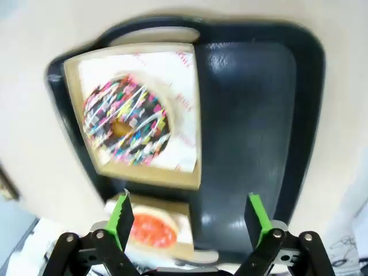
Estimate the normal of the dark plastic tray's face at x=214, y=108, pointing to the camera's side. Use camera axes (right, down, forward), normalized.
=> [-0.22, 0.56, -0.80]
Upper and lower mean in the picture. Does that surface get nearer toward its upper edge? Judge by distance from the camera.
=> yes
